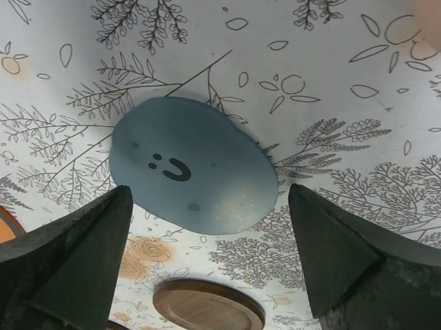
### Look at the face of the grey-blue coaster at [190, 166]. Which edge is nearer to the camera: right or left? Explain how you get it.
Normal (right, down, forward): [-0.18, 0.69, -0.70]
Result: right

